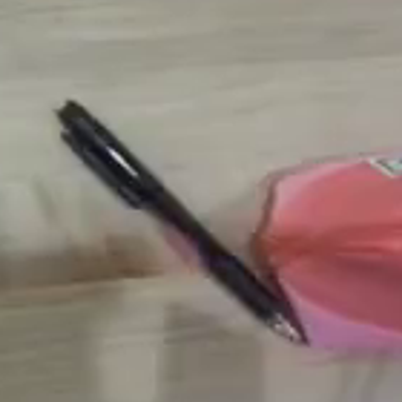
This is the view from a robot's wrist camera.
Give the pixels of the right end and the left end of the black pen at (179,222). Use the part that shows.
(303,339) and (59,109)

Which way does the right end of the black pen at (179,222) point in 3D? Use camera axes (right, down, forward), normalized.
(0.71, 0.69, 0.13)

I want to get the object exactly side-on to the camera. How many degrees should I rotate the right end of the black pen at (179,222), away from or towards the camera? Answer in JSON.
{"turn": "towards", "degrees": 8}

